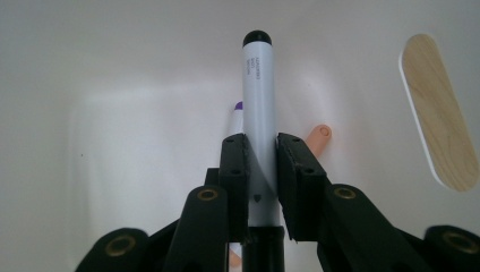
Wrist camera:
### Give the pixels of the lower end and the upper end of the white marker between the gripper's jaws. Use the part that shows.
(x=265, y=226) and (x=259, y=30)

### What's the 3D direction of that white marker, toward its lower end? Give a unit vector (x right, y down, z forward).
(0.00, 0.96, -0.26)

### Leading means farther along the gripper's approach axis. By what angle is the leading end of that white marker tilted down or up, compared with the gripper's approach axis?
up by 57 degrees

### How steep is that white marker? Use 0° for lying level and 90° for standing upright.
3 degrees

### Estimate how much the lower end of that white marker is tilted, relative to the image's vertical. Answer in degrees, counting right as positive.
2

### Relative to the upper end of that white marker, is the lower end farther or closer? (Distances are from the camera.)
closer

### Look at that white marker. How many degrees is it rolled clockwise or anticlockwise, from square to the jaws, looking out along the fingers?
0 degrees

